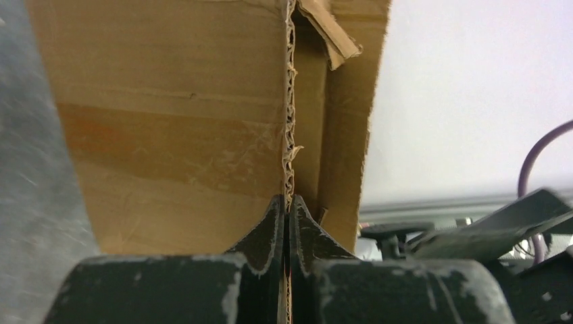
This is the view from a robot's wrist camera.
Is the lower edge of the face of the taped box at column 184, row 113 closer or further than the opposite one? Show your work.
Normal (right, down, forward): (-0.26, 0.35, -0.90)
Result: Further.
